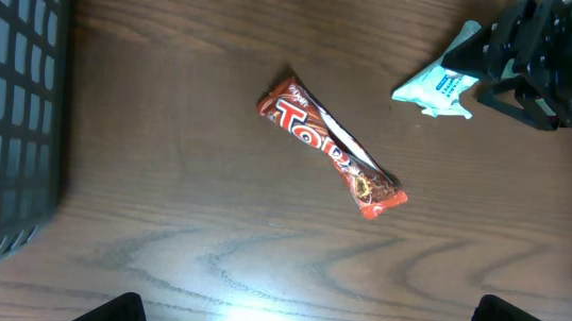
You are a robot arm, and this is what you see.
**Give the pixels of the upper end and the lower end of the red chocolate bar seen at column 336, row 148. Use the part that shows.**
column 275, row 85 and column 395, row 211

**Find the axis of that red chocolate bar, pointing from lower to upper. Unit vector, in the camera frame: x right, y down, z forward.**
x=-0.70, y=-0.68, z=-0.19

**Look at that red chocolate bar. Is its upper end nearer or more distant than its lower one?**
Nearer

